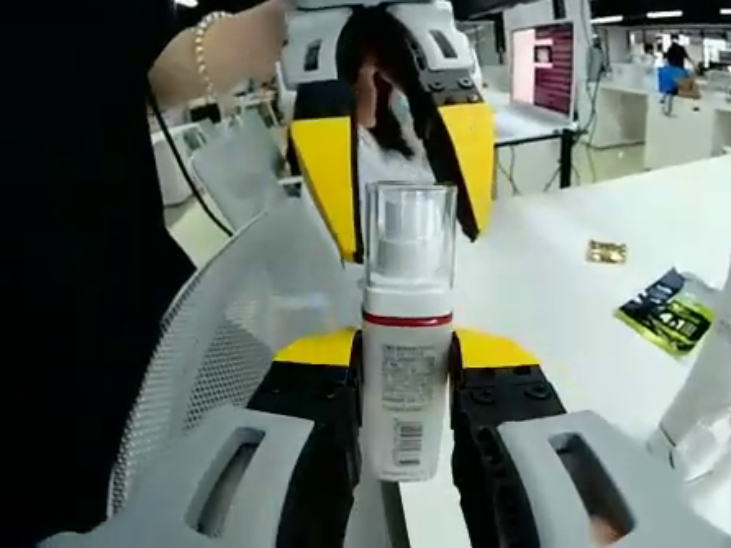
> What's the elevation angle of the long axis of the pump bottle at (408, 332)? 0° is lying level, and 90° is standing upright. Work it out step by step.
Ends: lower (399, 481); upper (416, 180)
Axis, upper to lower (right, down, forward): [-0.04, 0.97, 0.23]
Up: [-0.16, -0.83, -0.54]
Result: 68 degrees
